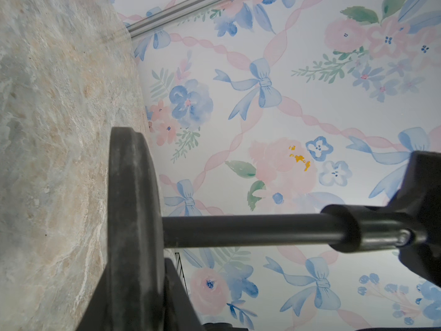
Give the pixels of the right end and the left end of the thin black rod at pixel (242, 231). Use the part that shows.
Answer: (350, 227) and (163, 234)
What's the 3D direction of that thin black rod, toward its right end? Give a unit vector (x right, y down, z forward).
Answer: (0.91, -0.03, 0.41)
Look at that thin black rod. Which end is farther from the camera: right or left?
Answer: The right end
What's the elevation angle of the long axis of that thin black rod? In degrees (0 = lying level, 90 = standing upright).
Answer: 67 deg
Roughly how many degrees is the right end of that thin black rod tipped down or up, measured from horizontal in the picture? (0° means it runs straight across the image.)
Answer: 2 deg up
